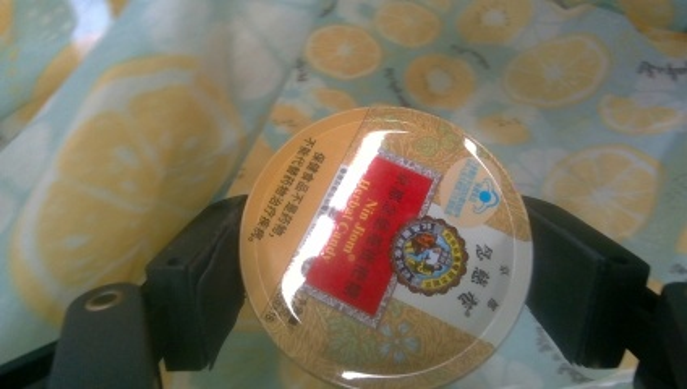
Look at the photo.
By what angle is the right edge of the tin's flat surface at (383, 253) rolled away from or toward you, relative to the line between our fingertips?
1° toward me
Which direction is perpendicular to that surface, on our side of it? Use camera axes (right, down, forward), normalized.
(-0.02, -0.28, -0.96)
